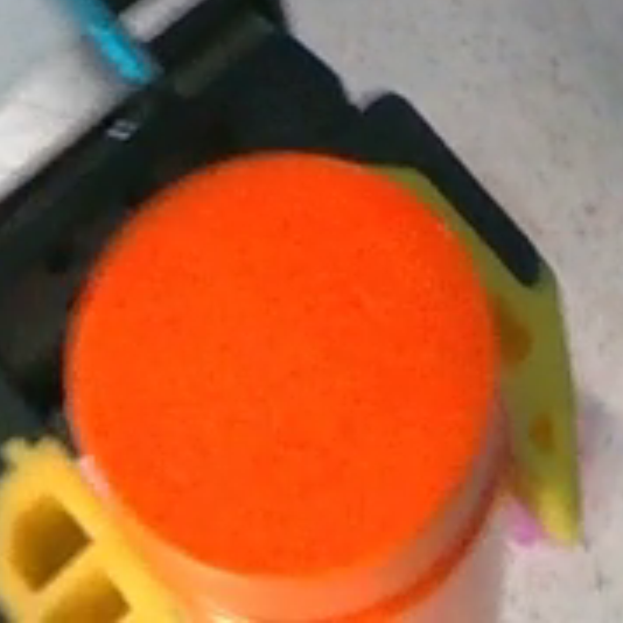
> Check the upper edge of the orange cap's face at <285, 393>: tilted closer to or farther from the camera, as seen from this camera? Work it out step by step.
Normal (right, down, forward): [-0.06, -0.33, -0.94]
Result: Farther
